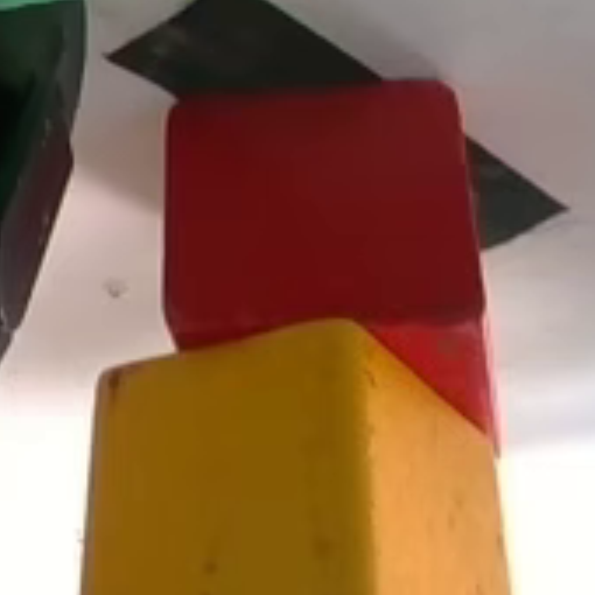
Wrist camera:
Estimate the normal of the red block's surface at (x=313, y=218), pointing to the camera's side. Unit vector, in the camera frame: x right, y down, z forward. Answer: x=-0.13, y=-0.54, z=-0.83
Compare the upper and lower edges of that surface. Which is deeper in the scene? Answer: upper
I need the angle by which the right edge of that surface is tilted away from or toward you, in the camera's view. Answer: toward by 9°
